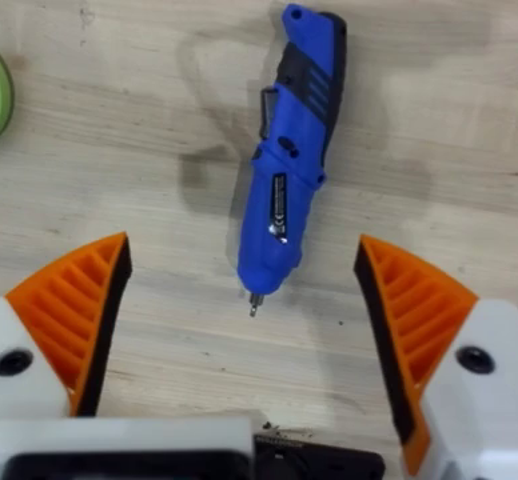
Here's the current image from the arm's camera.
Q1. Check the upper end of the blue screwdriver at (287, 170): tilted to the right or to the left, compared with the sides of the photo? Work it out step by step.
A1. Ends: upper (326, 10); lower (250, 315)
Result: To the right

